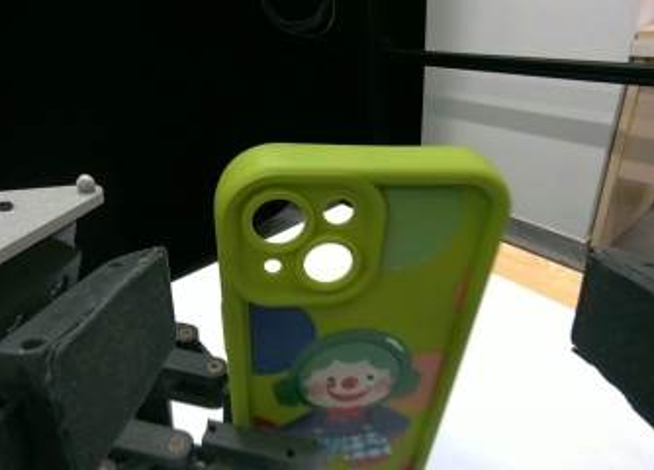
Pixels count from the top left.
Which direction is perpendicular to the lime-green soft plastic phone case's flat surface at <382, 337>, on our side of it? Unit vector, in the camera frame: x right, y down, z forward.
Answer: x=0.10, y=0.53, z=-0.84
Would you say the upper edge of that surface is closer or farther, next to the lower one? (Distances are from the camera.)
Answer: closer
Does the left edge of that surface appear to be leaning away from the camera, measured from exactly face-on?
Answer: no
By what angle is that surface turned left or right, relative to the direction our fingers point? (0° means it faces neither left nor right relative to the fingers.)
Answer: 6 degrees right
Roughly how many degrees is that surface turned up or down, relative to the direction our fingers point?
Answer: 14 degrees down
